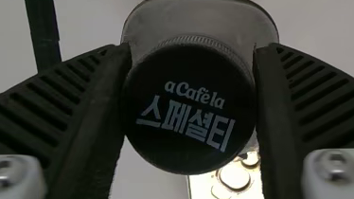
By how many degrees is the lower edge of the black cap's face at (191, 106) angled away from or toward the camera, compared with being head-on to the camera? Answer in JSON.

{"direction": "away", "degrees": 14}

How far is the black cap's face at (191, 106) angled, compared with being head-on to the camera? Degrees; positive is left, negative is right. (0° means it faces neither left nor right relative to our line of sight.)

7

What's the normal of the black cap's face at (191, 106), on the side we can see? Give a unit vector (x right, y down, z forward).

(-0.16, 0.22, -0.96)

